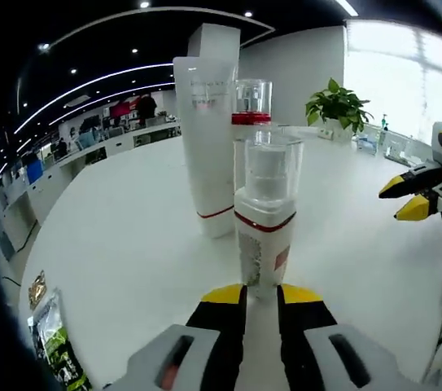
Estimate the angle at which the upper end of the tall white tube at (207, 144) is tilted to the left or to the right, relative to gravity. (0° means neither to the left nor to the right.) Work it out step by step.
Ends: upper (206, 54); lower (217, 237)
Axis, lower to upper (right, down, forward): x=-0.09, y=-0.90, z=-0.43
Up: x=-0.08, y=-0.88, z=-0.48
Result: 0°

